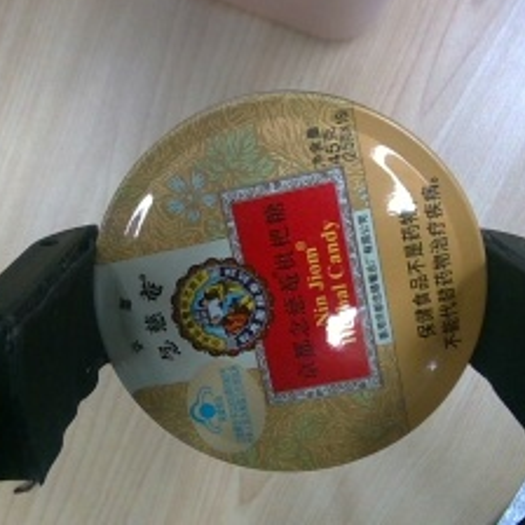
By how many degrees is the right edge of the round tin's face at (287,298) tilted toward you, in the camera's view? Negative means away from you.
-4
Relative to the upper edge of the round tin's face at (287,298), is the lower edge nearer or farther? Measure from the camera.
farther
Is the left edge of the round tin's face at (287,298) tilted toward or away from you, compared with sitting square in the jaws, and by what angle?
2 deg away
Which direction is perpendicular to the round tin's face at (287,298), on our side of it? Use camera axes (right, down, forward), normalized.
[0.01, 0.22, -0.98]
